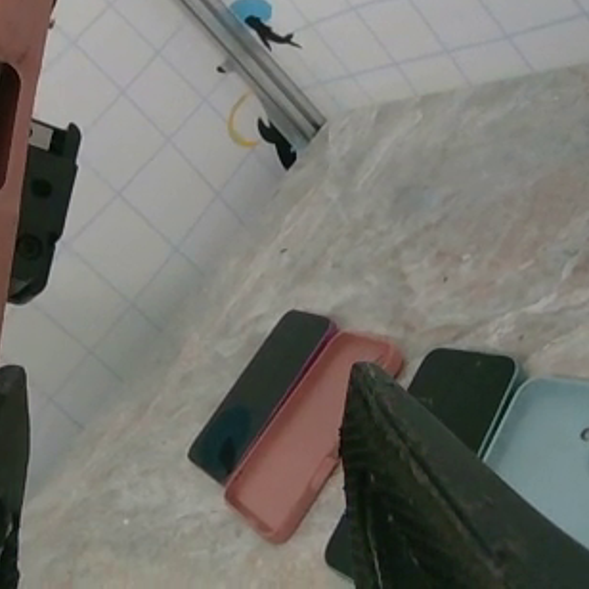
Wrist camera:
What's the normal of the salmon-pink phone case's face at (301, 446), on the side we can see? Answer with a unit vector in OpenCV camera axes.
(-0.63, -0.62, -0.47)
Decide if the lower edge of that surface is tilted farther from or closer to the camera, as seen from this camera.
closer
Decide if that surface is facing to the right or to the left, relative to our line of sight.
left
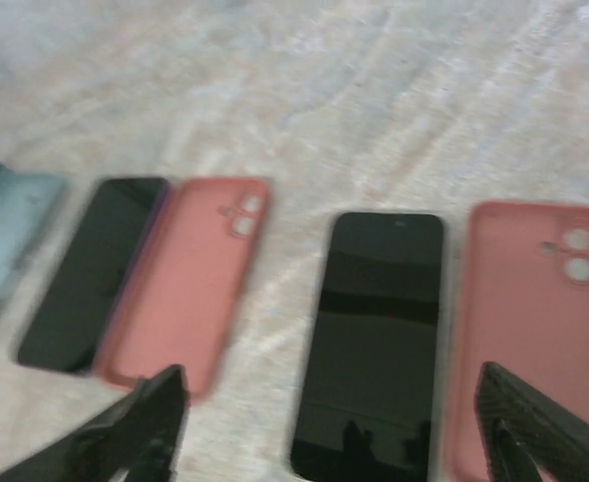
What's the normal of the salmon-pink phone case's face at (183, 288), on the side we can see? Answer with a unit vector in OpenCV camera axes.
(-0.28, -0.47, -0.84)
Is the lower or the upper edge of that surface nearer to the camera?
lower
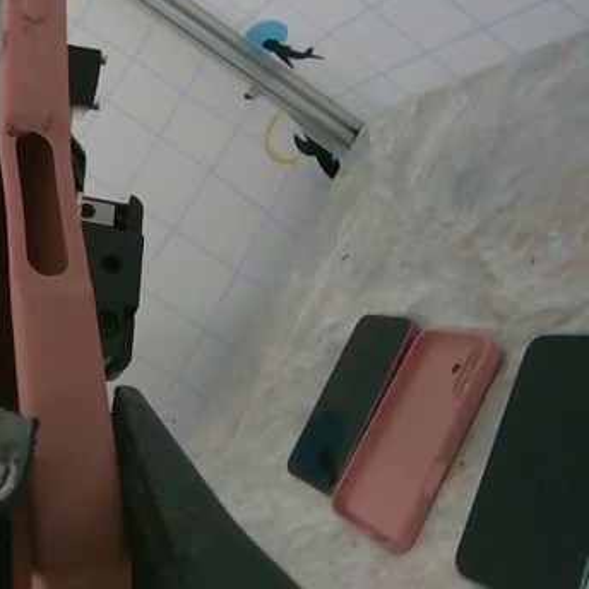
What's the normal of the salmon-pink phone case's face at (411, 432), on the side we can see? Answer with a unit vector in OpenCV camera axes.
(-0.75, -0.52, -0.41)
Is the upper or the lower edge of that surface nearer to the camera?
lower
